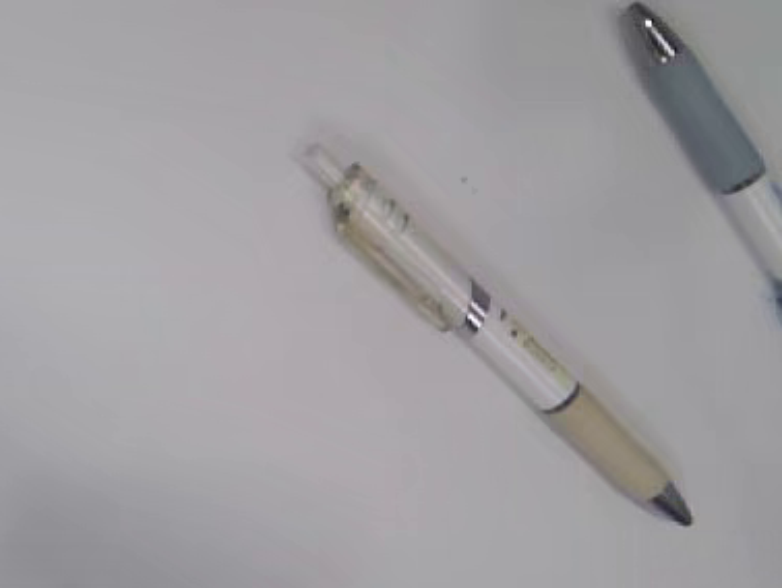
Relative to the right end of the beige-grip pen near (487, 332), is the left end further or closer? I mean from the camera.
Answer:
Closer.
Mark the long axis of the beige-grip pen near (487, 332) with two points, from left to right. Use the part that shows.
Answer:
(302, 156) and (690, 522)
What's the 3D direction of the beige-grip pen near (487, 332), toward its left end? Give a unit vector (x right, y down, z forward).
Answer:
[-0.69, -0.66, -0.30]
